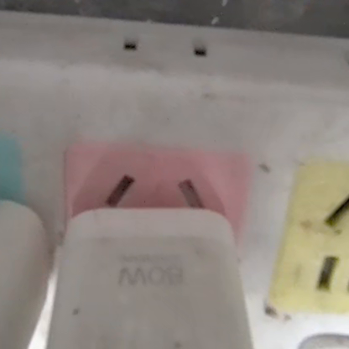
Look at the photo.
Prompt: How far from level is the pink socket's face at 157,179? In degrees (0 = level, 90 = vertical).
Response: 6°

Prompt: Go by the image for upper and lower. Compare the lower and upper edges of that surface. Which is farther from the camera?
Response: the lower edge

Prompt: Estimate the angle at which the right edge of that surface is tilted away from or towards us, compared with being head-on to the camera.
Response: 0°

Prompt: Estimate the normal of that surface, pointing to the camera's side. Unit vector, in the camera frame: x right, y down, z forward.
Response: x=0.02, y=0.43, z=-0.90

